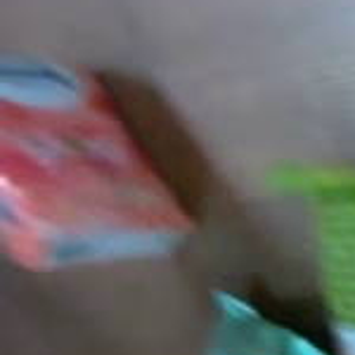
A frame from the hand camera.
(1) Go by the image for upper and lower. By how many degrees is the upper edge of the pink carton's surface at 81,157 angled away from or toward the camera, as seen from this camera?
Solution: away by 39 degrees
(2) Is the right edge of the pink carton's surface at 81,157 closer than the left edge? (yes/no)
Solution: no
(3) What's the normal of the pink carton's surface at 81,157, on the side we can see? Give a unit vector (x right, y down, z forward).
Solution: [0.41, -0.58, -0.71]
